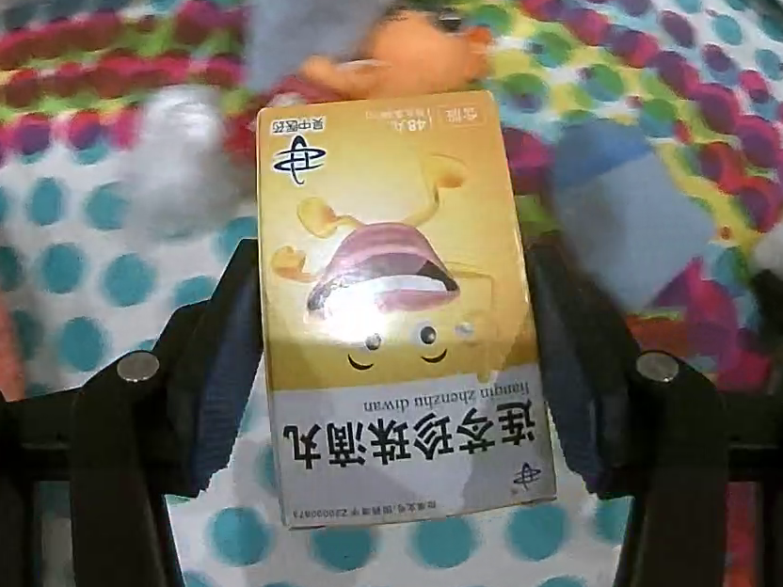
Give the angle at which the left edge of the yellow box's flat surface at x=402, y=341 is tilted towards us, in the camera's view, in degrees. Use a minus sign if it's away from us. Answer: 0
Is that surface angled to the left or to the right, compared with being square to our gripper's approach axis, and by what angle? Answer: to the left by 1°
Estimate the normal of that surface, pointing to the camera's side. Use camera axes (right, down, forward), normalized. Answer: x=-0.01, y=-0.12, z=-0.99
